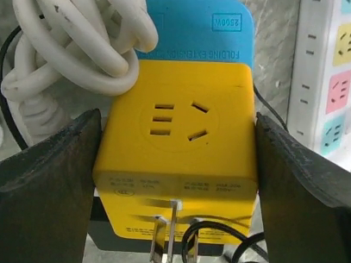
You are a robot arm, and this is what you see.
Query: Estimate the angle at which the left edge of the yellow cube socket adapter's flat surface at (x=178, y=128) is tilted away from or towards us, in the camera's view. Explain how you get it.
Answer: Normal (right, down, forward): (-0.05, -0.57, -0.82)
Result: Away by 3°.
